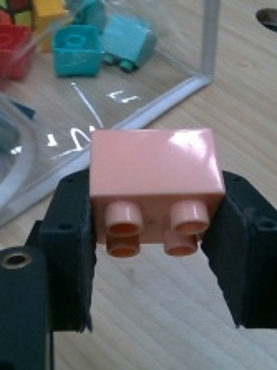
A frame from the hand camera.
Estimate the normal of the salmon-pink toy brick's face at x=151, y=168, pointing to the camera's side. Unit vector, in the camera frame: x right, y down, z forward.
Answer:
(0.05, -0.50, -0.87)
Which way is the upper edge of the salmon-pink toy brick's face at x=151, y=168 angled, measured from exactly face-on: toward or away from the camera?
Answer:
away from the camera
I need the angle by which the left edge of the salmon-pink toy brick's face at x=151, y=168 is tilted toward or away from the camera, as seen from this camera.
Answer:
5 degrees toward the camera
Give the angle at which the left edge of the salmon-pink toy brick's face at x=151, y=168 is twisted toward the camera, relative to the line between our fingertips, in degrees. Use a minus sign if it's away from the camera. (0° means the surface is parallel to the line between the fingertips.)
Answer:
0
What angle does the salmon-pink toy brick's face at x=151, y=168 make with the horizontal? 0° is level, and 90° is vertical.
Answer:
9 degrees
